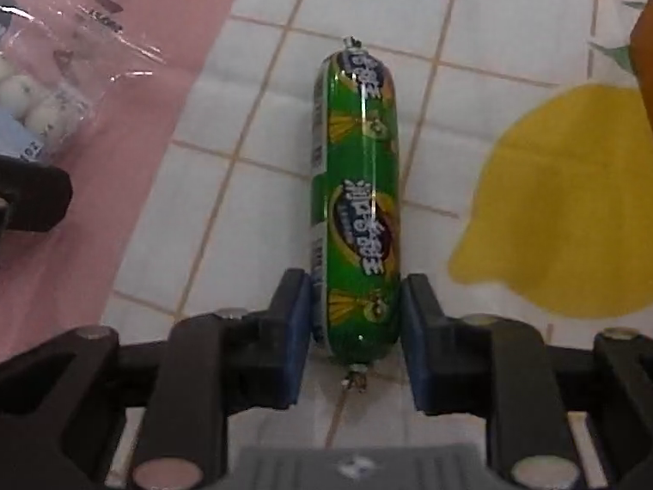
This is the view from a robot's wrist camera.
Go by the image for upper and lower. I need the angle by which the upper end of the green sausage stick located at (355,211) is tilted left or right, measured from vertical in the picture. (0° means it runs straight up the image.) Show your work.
Ends: upper (351,37); lower (359,385)
Result: 1 deg left.

